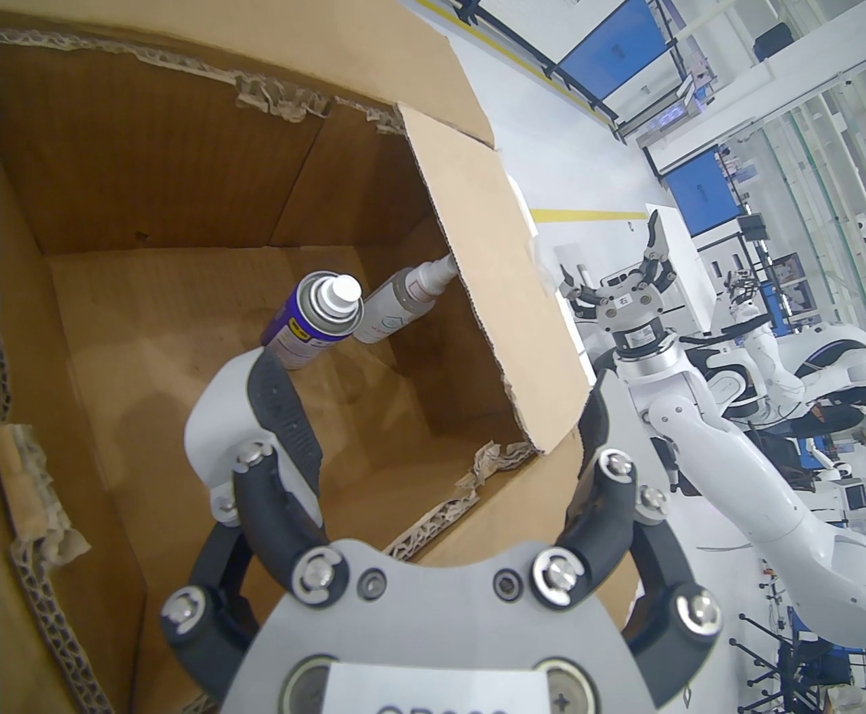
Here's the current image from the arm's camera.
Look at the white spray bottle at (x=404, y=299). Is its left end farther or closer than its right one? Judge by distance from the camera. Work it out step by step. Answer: Ends: left (x=355, y=339); right (x=454, y=258)
Axis, right to left (right, down, forward): x=-0.65, y=0.37, z=0.66
Result: Farther.
